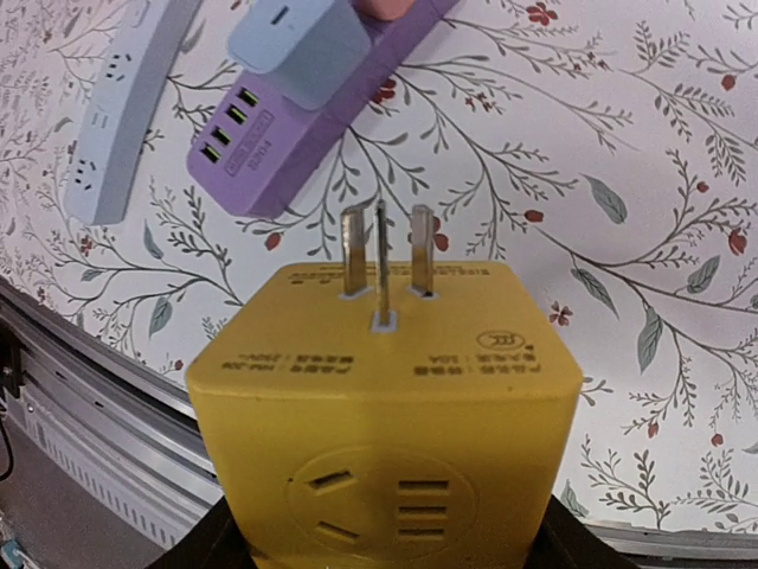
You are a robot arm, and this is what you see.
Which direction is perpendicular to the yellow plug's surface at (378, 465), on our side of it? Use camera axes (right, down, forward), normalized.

(-0.06, 0.34, -0.94)

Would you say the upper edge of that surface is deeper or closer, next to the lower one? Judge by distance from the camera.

Closer.

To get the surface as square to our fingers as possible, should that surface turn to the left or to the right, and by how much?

Turn it to the right by 4°.

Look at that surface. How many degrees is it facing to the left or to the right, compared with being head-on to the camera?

To the left by 5°.

